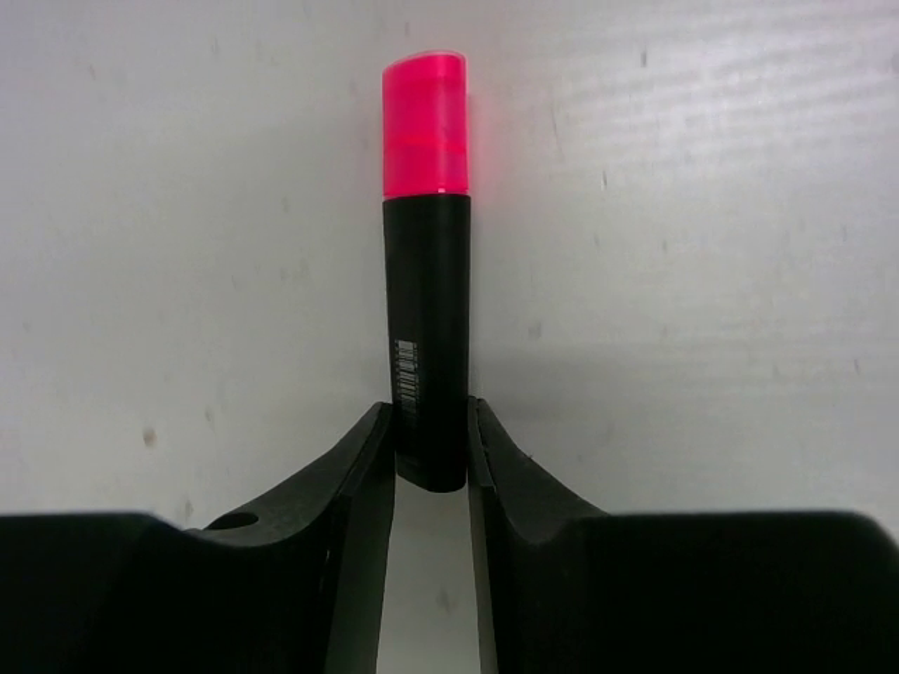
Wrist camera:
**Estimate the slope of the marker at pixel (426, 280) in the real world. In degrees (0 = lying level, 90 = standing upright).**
1 degree

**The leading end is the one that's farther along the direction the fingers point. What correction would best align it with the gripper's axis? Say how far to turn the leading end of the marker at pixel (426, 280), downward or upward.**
turn it 48 degrees down

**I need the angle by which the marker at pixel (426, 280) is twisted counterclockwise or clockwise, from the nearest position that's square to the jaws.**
1 degree CCW

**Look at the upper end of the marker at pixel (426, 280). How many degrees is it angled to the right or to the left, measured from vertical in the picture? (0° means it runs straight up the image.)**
2 degrees left

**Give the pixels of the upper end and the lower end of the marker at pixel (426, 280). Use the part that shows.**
(419, 52) and (433, 491)

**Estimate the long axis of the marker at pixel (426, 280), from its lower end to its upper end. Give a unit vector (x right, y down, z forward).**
[-0.03, -0.99, -0.13]

